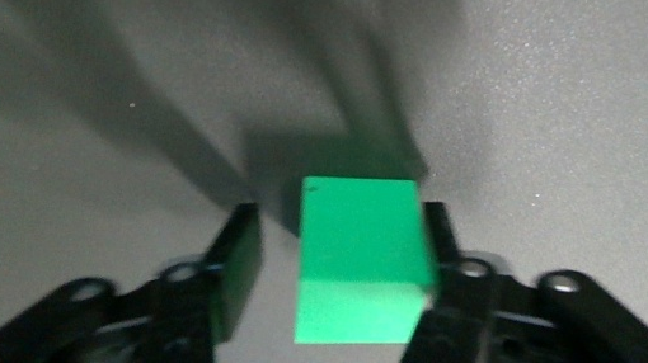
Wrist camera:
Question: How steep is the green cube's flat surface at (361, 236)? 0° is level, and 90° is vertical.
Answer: 83°.

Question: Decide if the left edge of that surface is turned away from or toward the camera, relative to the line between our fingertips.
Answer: Toward the camera.

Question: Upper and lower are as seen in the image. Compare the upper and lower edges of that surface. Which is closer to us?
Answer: The lower edge.

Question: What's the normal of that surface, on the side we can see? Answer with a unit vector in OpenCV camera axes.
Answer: (0.05, -0.56, -0.83)

